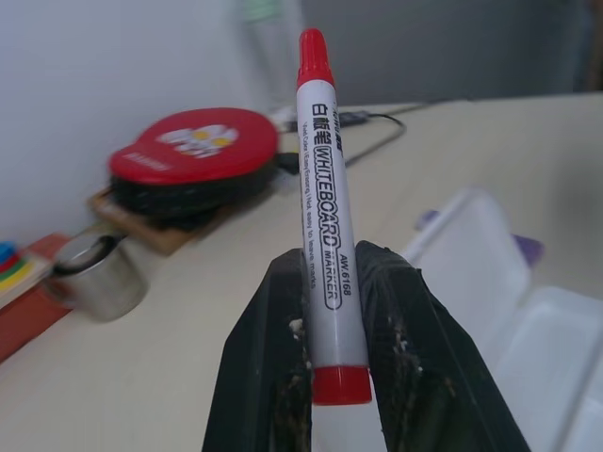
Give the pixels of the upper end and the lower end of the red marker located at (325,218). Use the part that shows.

(310,29) and (340,404)

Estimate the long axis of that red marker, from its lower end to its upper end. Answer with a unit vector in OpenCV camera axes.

x=-0.03, y=-0.85, z=0.52

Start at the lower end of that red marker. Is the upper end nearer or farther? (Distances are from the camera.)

farther

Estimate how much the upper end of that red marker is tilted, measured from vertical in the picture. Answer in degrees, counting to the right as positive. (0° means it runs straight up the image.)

-5

